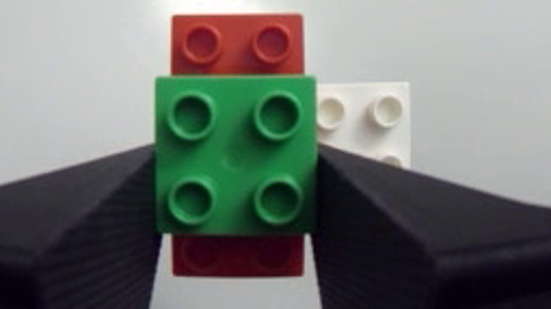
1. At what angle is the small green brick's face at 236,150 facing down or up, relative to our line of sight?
1 degree up
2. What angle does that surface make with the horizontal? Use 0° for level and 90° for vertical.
21 degrees
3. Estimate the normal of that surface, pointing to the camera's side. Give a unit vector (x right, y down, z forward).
x=0.06, y=0.00, z=-1.00
